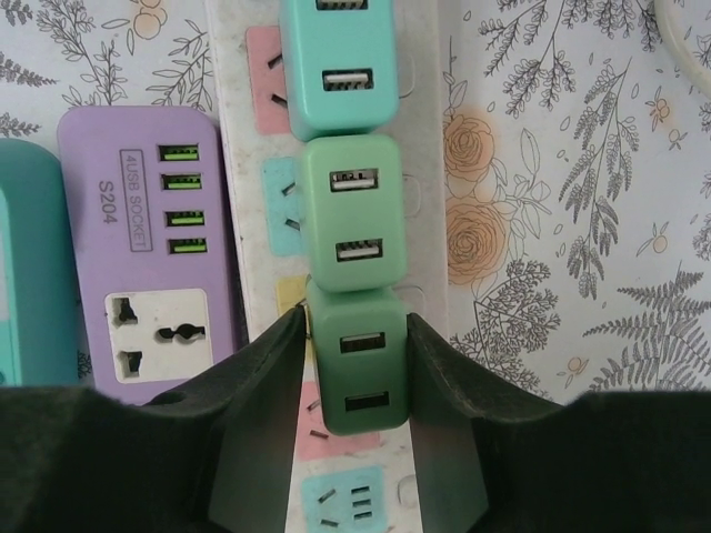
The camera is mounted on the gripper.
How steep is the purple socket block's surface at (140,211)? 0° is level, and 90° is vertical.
0 deg
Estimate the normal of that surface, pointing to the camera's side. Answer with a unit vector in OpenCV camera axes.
[0.17, 0.20, -0.96]
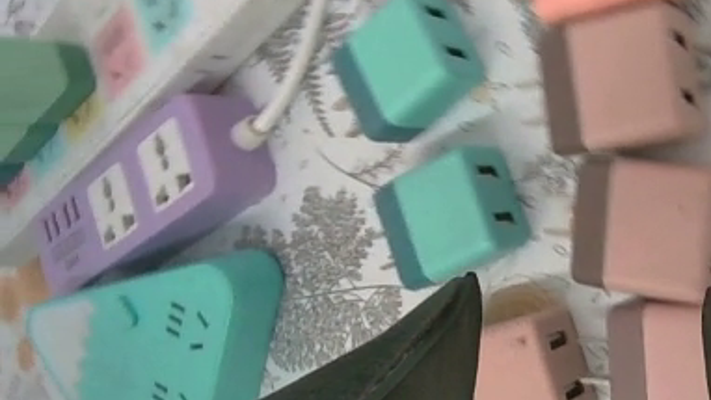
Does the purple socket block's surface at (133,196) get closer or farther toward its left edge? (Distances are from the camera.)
farther
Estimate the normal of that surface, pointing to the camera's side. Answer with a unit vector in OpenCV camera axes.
[-0.73, 0.06, -0.68]
